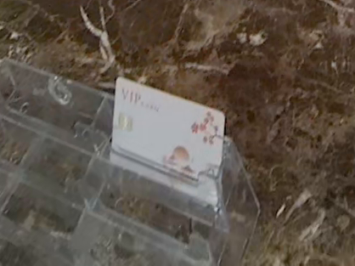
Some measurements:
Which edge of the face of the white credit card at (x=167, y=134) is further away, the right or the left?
left
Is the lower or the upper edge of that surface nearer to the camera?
upper
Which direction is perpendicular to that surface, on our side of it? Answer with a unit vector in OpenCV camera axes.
x=-0.52, y=0.38, z=-0.76
